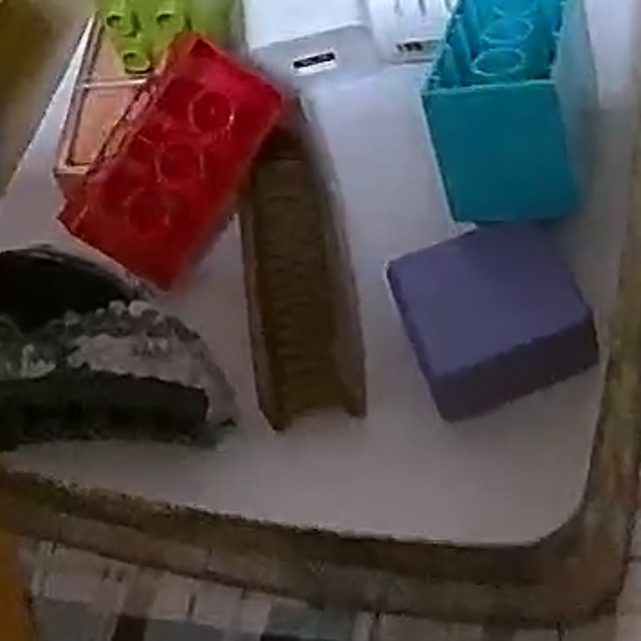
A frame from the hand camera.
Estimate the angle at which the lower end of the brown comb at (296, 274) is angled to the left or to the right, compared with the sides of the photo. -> 6° right
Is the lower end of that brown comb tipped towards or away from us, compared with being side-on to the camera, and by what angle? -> 35° towards
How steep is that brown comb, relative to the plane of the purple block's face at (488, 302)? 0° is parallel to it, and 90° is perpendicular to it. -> 6°
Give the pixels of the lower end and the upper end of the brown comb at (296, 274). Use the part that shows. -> (313, 426) and (282, 122)
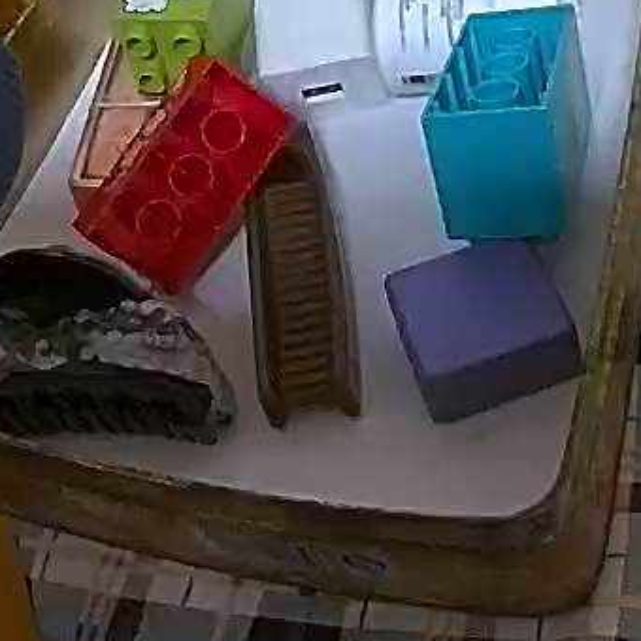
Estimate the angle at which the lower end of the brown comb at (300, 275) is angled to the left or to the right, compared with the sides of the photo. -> 4° right
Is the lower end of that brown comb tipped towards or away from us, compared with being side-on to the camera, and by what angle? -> 39° towards
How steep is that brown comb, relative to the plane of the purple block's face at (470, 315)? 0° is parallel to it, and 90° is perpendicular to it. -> 3°
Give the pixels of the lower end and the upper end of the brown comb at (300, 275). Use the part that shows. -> (312, 427) and (290, 121)
